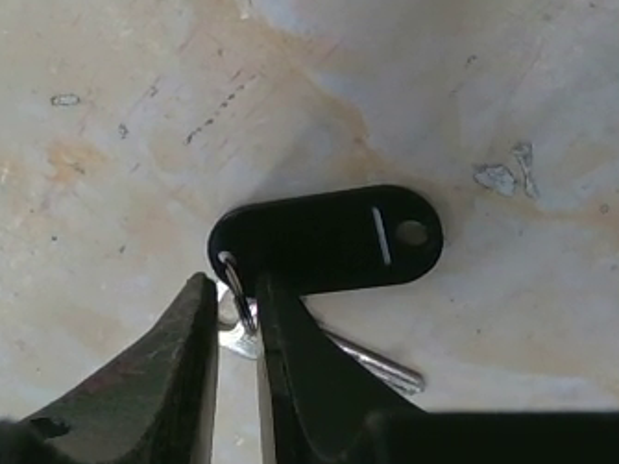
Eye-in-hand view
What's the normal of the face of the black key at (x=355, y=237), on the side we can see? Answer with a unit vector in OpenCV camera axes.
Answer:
(-0.12, 0.43, -0.90)
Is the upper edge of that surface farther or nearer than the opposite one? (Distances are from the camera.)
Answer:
nearer
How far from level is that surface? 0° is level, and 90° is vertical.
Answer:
10 degrees
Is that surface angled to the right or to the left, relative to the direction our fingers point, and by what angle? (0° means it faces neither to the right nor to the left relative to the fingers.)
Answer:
13 degrees left
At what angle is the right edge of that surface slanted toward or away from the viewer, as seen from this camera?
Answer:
4 degrees toward
